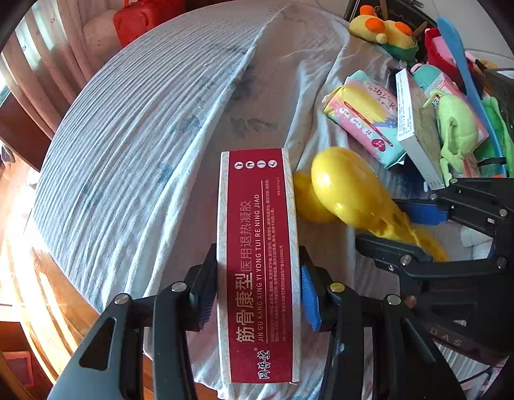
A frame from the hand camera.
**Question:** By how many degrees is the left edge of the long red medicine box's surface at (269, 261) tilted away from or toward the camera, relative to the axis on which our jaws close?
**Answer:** 2° away from the camera

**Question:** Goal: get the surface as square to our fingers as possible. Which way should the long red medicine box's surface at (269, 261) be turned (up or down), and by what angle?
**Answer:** turn it 38° down

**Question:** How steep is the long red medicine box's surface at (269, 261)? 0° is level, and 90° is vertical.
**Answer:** 6°

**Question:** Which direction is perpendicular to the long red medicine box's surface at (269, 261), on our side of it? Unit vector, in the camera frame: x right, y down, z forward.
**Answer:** x=-0.02, y=-0.38, z=-0.92

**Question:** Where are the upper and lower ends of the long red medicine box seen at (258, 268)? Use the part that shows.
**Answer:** (255, 149) and (261, 384)

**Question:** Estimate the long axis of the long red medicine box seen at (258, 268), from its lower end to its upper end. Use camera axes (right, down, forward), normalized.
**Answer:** x=-0.02, y=-0.92, z=0.38

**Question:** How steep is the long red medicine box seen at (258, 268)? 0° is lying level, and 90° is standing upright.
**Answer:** 2°

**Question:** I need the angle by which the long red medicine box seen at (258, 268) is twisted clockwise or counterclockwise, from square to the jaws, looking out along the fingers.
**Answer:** 2° counterclockwise

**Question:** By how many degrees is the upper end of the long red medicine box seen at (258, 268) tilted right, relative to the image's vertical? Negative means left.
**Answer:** -1

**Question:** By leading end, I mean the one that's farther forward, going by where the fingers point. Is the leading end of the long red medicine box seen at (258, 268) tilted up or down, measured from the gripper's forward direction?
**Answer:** up

